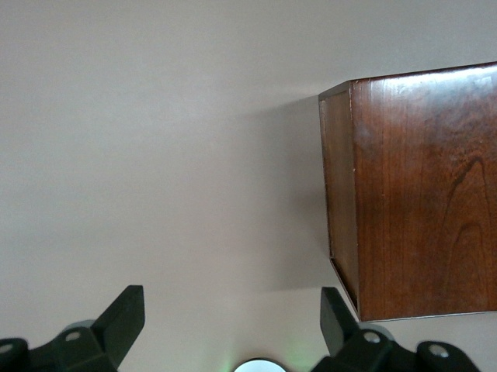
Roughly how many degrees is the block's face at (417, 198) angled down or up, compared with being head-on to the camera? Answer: Down by 15°.
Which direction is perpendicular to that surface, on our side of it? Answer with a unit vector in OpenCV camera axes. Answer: x=-0.04, y=0.20, z=-0.98
